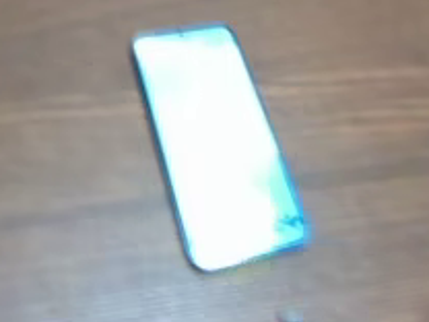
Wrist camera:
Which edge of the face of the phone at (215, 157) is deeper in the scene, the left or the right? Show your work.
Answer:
Normal (right, down, forward): x=0.24, y=-0.38, z=-0.89
Result: Right
